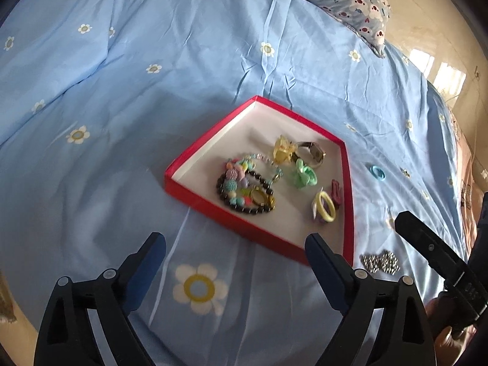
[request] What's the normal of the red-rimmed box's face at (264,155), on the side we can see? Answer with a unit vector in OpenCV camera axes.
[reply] (0.27, -0.65, -0.71)
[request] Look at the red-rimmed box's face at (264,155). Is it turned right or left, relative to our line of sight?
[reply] Right
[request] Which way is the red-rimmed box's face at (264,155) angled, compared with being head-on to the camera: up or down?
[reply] Up
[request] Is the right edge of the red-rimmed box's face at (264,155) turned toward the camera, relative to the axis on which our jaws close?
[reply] No
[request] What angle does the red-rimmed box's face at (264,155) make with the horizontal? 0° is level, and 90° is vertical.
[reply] 2 degrees
